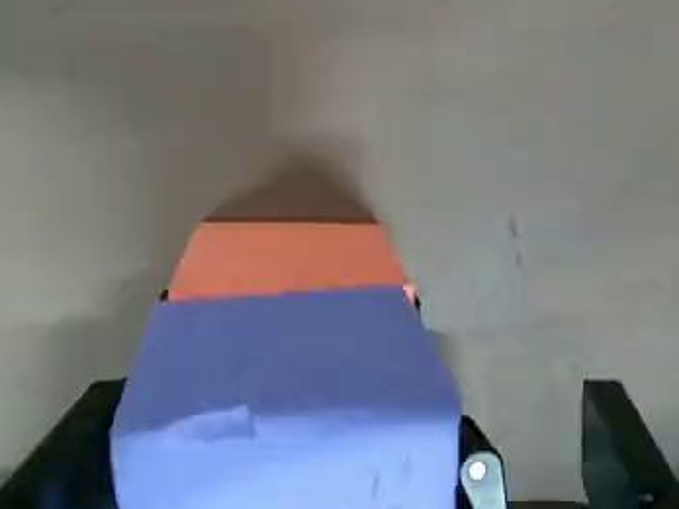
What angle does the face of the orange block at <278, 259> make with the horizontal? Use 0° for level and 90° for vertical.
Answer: 87°
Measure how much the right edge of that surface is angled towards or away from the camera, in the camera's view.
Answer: towards by 4°
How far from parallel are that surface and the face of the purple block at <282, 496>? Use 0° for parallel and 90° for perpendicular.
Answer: 90°
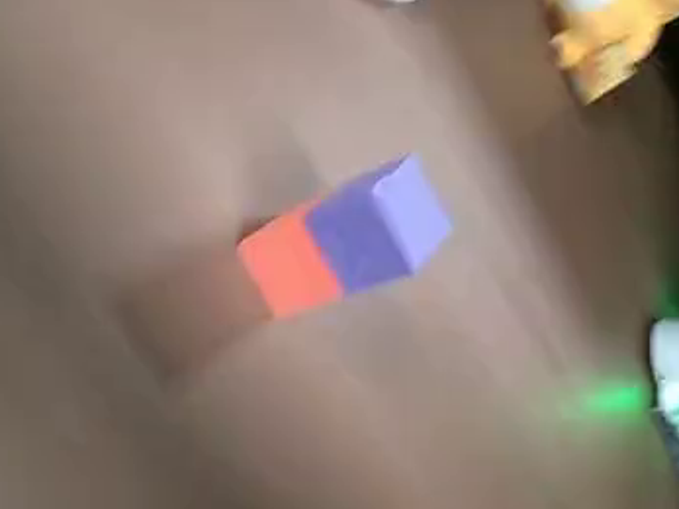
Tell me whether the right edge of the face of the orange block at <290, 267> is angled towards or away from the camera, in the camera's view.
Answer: towards
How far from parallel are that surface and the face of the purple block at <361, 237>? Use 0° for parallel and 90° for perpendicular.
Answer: 0°
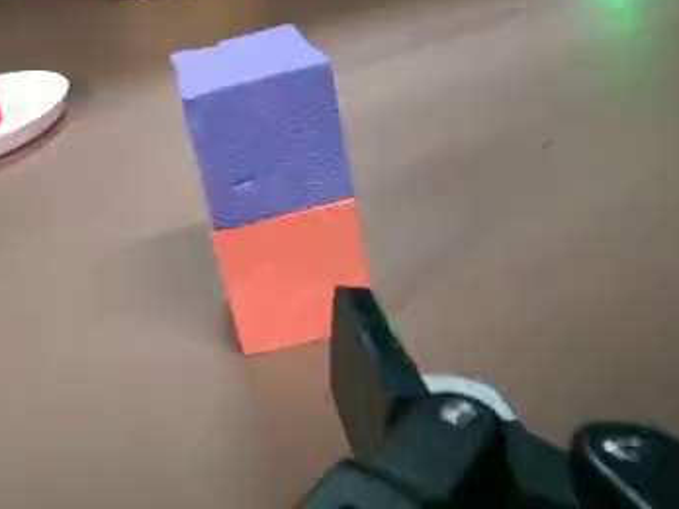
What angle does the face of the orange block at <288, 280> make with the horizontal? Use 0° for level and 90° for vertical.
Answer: 90°
